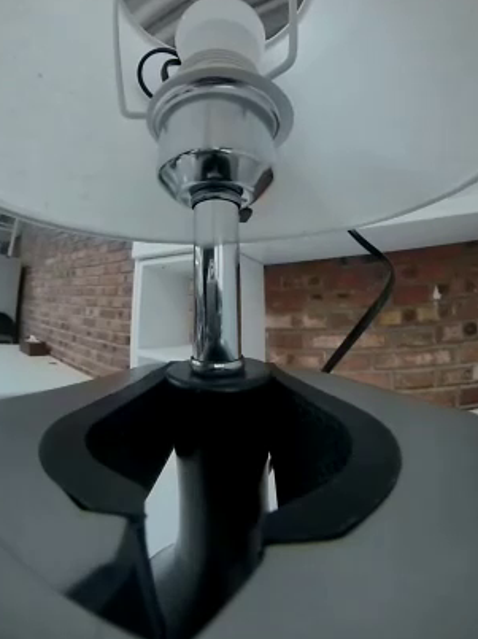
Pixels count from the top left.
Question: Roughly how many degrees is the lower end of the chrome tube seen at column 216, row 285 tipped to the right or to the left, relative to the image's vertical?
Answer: 0°

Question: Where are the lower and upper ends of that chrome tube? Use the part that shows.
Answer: column 217, row 375 and column 215, row 197

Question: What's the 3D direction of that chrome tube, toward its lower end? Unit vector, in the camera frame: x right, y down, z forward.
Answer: [0.02, 0.99, 0.12]

